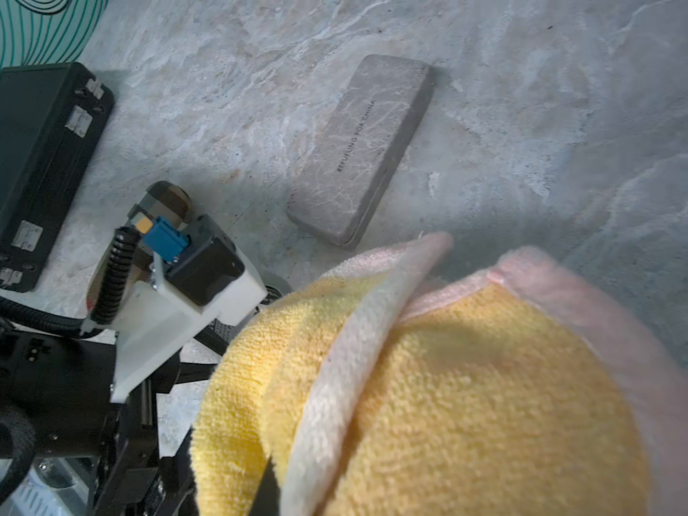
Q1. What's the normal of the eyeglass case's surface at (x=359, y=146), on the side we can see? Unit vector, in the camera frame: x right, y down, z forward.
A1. x=-0.23, y=-0.34, z=-0.91

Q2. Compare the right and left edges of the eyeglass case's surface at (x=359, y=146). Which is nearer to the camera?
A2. Right.

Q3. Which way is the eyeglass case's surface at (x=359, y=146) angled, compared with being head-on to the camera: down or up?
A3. Up.

